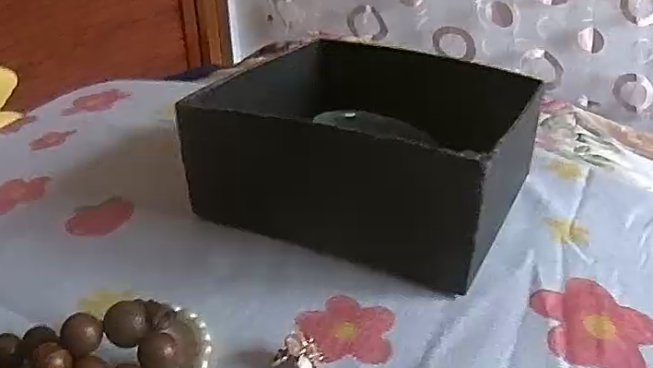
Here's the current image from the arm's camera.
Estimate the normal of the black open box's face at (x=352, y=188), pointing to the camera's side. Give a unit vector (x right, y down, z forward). x=-0.47, y=0.42, z=-0.78
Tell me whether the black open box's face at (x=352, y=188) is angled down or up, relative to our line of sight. down
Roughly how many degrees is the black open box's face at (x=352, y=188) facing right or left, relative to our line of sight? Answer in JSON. {"direction": "left", "degrees": 29}
